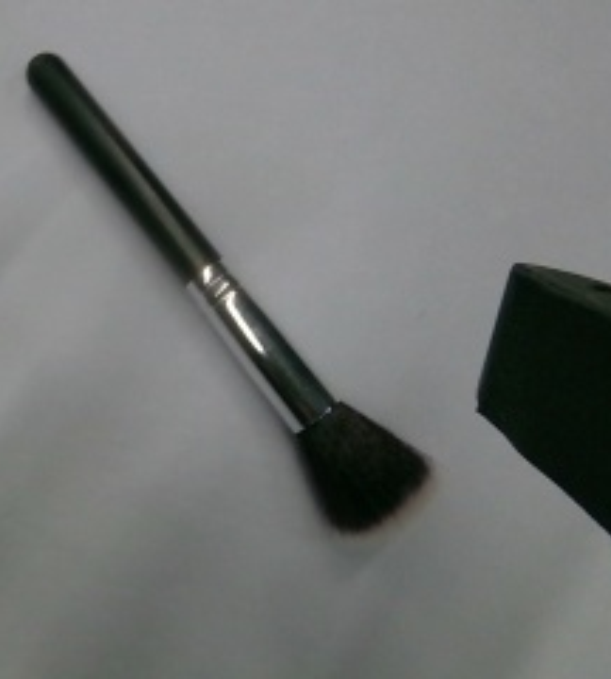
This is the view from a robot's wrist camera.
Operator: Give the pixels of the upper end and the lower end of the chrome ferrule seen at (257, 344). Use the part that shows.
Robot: (199, 271) and (317, 420)
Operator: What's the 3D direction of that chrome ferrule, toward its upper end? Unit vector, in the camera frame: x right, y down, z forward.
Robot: x=-0.62, y=-0.78, z=0.06
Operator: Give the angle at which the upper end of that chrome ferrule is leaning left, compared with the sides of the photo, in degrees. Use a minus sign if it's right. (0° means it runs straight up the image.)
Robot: 38
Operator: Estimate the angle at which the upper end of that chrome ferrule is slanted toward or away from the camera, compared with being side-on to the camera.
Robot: away from the camera by 6 degrees
